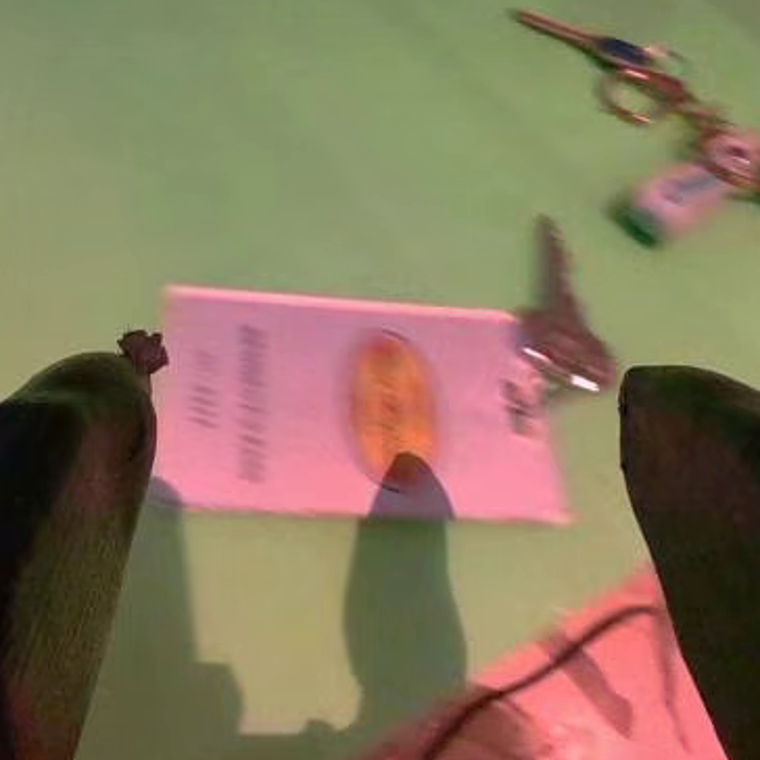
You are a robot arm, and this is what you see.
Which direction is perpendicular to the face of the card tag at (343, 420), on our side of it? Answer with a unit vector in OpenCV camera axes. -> x=0.21, y=-0.53, z=-0.82
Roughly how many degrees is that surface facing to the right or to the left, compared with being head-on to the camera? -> 12 degrees to the right
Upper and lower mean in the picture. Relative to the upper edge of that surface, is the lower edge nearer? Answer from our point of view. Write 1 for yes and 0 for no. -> 1
